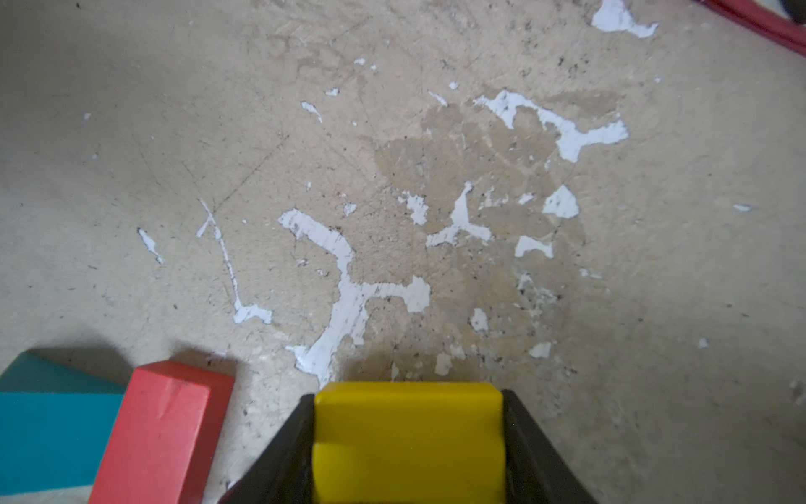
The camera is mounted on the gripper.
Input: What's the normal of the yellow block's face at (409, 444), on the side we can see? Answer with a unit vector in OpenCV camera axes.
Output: [0.01, -0.20, -0.98]
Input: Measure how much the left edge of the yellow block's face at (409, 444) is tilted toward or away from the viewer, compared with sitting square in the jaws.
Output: 0°
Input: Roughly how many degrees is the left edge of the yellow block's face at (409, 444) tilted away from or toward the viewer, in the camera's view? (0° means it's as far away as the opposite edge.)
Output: 2° toward
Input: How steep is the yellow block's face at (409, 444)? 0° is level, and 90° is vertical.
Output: 1°
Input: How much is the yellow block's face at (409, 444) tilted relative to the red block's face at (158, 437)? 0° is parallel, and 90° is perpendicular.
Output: 1°
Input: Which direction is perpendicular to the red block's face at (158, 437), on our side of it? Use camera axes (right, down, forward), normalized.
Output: [0.00, -0.18, -0.98]
